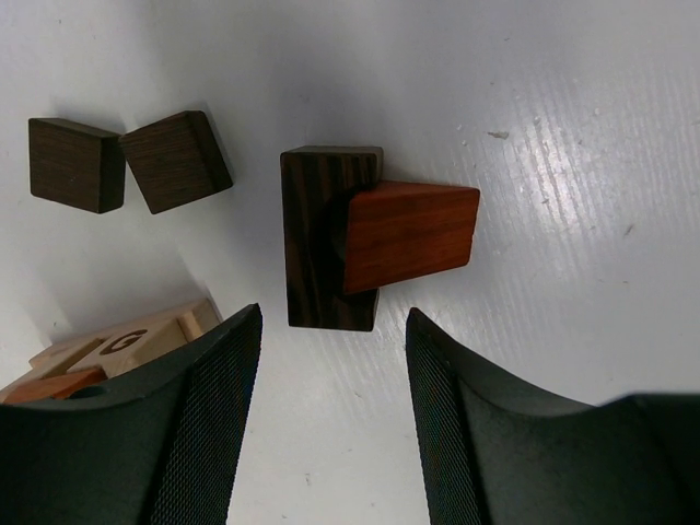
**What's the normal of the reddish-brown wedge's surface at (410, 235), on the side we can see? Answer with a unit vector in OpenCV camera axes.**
[0.58, 0.25, -0.77]

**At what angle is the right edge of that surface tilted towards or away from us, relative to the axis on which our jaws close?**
36 deg away

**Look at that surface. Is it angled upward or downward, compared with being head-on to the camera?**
Down

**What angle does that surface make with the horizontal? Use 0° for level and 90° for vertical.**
43 deg

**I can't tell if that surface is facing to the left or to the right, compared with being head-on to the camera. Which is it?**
Right

